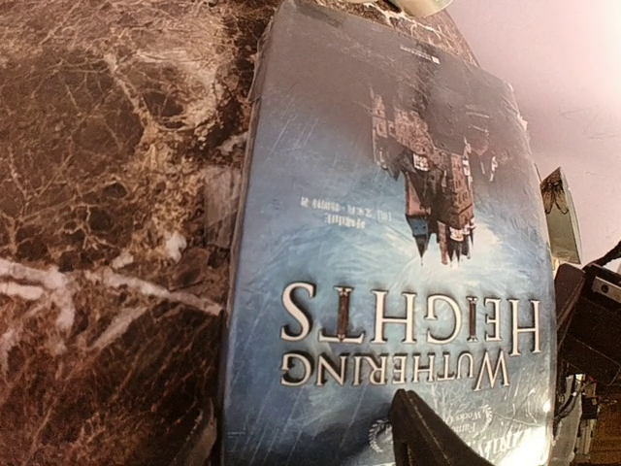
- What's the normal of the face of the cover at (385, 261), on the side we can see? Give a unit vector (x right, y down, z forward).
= x=0.30, y=-0.31, z=-0.90
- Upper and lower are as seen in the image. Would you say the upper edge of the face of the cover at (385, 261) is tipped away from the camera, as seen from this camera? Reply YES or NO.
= YES
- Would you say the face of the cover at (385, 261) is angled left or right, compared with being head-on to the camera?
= Right
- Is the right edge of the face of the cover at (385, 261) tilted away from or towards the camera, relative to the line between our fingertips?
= Away from the camera
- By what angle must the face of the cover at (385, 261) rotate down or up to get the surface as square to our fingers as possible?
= Turn it down by 42 deg
